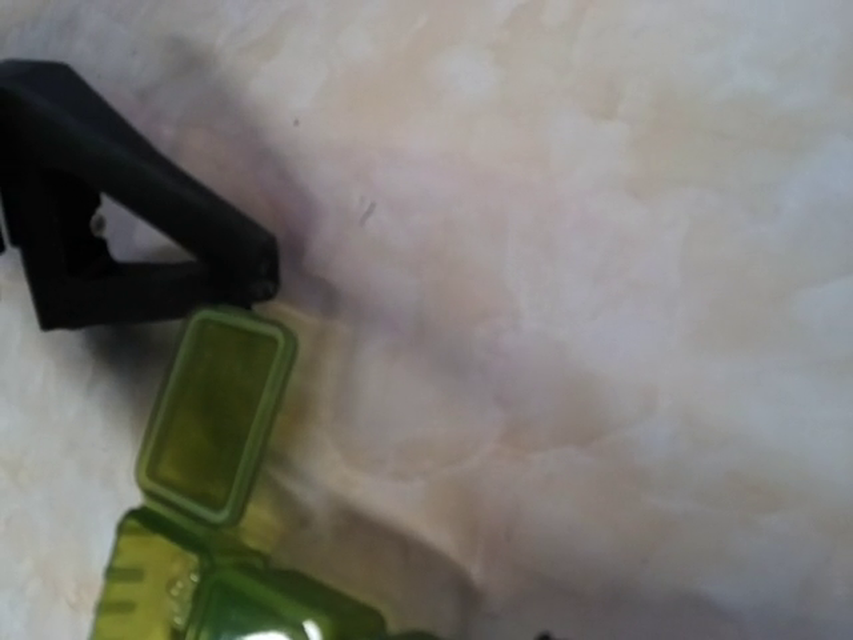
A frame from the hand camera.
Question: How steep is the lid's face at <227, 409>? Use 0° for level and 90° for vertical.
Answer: 5°

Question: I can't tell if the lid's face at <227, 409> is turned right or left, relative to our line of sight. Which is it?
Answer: left

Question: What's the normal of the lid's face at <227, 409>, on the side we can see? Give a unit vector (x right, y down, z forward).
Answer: (-0.40, -0.19, -0.90)

